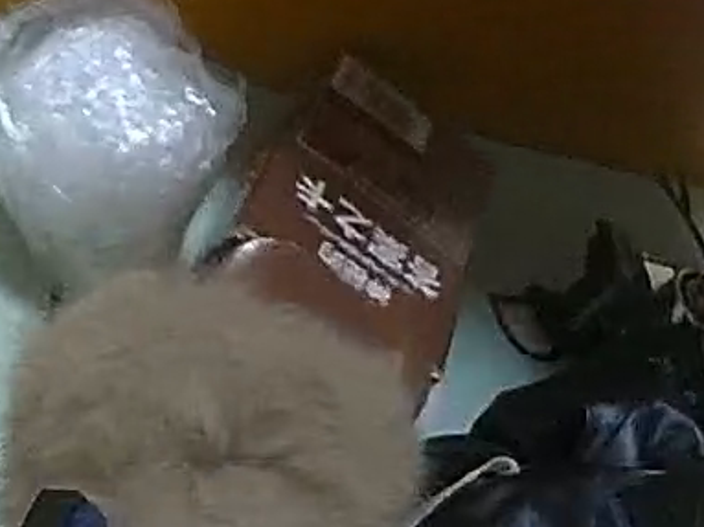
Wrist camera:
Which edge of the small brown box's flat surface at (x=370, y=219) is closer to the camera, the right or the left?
left
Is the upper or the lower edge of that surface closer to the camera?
lower
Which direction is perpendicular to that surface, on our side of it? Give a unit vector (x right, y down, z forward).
x=0.56, y=-0.49, z=-0.67
